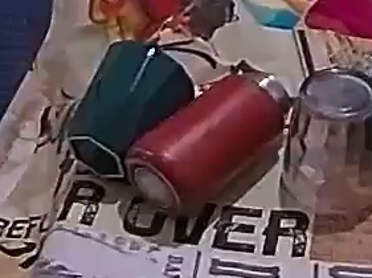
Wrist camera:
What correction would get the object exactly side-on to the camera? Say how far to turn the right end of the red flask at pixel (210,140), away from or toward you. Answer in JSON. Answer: {"turn": "toward", "degrees": 30}
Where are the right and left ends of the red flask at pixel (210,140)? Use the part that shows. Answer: (278,81) and (141,197)
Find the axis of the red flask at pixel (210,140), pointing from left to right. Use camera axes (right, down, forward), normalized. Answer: x=0.66, y=-0.58, z=0.48
